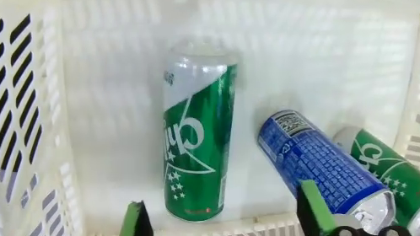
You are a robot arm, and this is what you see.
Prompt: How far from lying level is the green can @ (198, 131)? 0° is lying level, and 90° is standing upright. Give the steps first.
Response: Ends: upper (203, 41); lower (194, 221)
Axis, lower to upper (right, down, forward): x=0.06, y=-0.94, z=-0.32
Up: x=0.21, y=0.38, z=-0.90
Result: 3 degrees

